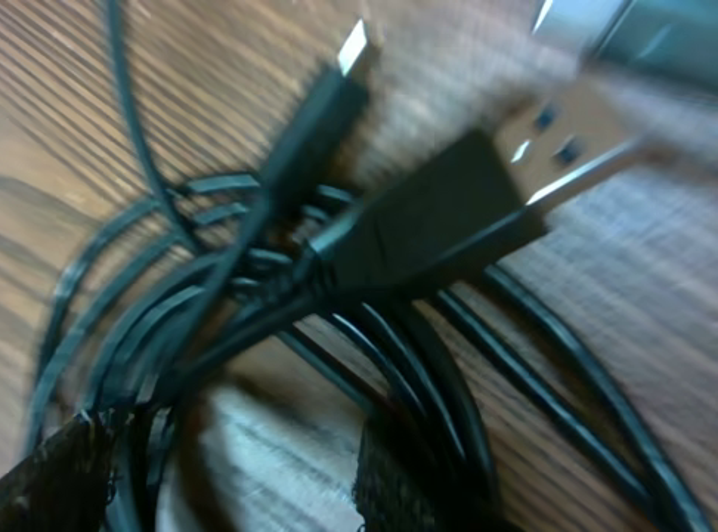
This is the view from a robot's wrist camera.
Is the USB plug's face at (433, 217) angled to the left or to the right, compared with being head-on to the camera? Left
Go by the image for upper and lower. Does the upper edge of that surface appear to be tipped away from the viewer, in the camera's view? Yep
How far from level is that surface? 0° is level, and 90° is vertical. 23 degrees
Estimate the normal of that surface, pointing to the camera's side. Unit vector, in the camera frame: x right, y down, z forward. x=-0.36, y=-0.22, z=-0.91
